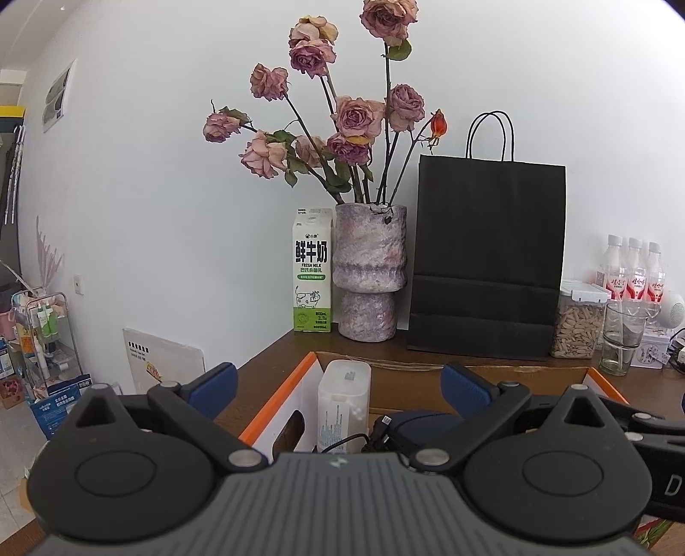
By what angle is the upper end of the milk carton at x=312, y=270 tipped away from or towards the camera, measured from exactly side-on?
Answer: 7 deg towards
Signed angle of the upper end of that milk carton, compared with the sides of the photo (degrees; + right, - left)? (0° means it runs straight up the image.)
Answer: -3
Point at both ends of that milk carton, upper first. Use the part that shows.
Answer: x=309, y=208 and x=315, y=331
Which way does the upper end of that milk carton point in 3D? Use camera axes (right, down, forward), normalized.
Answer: x=-0.03, y=-0.99, z=-0.15
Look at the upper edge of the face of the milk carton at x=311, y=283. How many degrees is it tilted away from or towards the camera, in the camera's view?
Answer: 11 deg towards
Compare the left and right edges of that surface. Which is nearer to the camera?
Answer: Right
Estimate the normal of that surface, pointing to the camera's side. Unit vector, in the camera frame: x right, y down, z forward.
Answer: x=-0.07, y=0.16, z=-0.98
